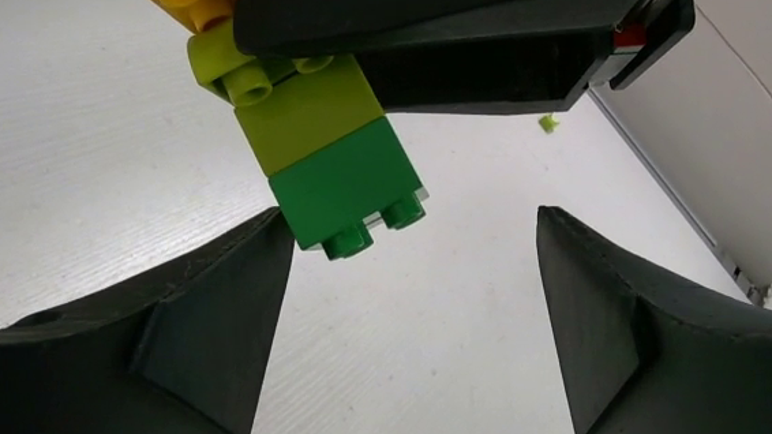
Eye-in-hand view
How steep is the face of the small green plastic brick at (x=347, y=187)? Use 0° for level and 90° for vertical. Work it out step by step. Normal (right, down, forward): [-0.16, -0.02, -0.99]
Up: [0.47, -0.42, -0.78]
Result: 45 degrees.
